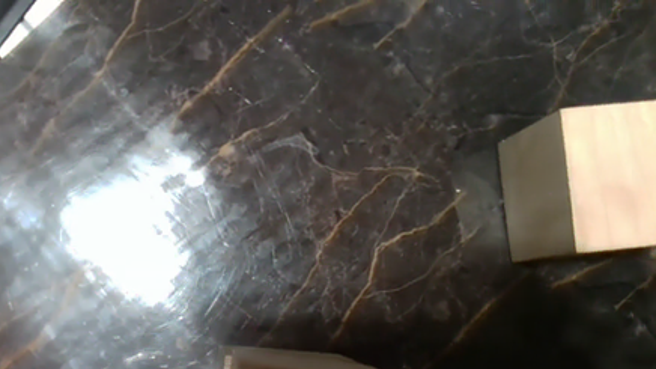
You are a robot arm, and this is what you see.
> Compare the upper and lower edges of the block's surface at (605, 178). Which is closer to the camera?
the lower edge
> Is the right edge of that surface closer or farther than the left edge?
farther
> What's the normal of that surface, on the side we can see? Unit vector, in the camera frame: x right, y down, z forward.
x=0.19, y=-0.16, z=-0.97
